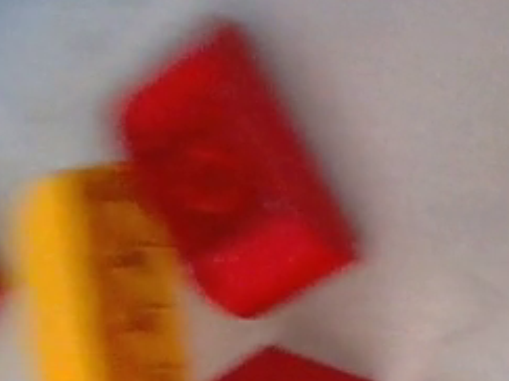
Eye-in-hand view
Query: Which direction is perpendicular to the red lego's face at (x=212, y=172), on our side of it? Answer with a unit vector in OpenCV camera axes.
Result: [-0.54, 0.09, -0.83]
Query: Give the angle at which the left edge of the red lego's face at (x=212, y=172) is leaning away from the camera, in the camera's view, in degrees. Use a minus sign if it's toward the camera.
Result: 36
